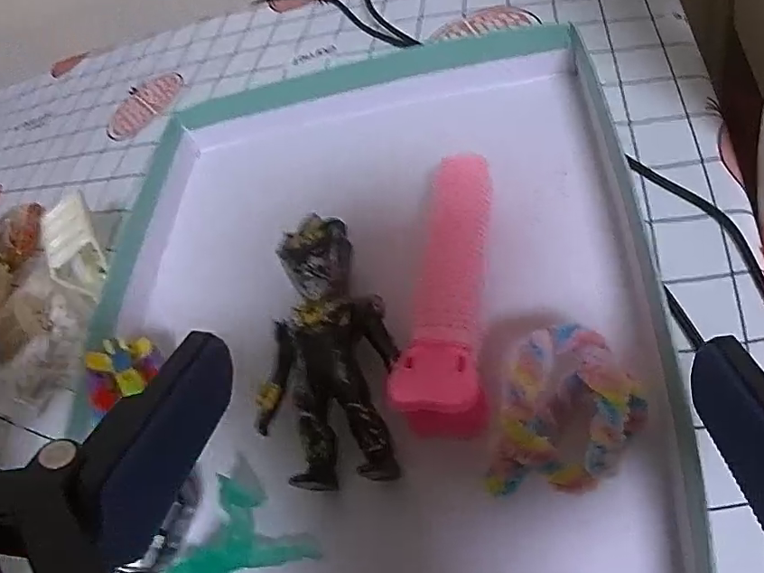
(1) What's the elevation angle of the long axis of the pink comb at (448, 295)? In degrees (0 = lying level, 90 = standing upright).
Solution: 3 degrees
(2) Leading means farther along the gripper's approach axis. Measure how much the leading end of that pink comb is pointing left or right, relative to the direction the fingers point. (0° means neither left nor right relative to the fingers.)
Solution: right by 7 degrees
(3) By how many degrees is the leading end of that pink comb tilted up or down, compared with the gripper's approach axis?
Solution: up by 32 degrees
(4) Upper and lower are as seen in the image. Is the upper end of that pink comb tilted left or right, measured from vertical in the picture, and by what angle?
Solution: right by 7 degrees
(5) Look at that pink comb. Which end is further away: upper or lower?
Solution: the upper end
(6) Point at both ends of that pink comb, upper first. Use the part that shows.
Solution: (466, 153) and (430, 437)
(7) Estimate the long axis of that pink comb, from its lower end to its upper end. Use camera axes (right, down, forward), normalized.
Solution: x=0.18, y=-0.84, z=0.51
